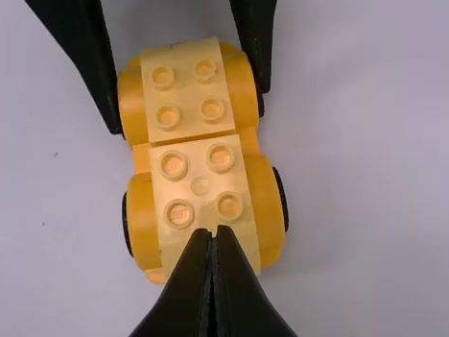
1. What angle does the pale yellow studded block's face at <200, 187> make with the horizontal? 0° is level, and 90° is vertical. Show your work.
Normal (right, down, forward): [-0.04, -0.18, -0.98]
Up: [-0.01, -0.20, -0.98]
Result: 2°
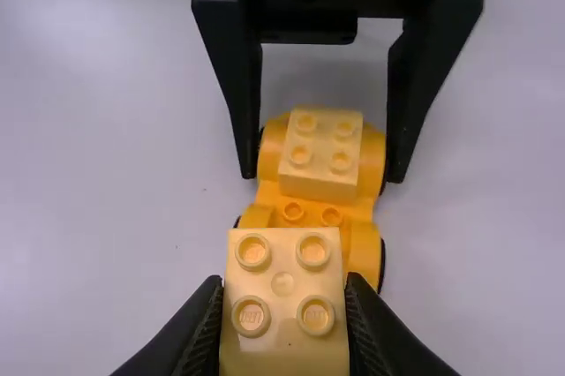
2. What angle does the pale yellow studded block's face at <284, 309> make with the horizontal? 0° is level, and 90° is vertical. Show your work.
Normal (right, down, forward): [-0.07, -0.45, -0.89]
Up: [-0.03, -0.46, -0.89]
Result: 2°
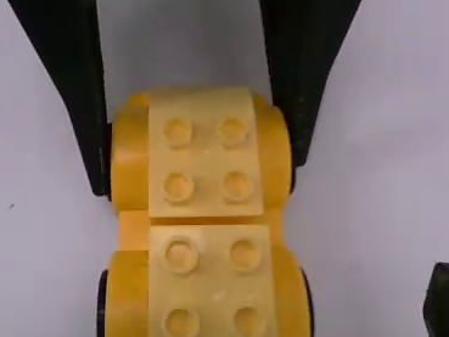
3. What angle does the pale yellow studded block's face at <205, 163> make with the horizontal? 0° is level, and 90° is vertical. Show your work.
Normal (right, down, forward): [0.07, -0.30, -0.95]
Up: [0.09, -0.29, -0.95]
Result: 1°
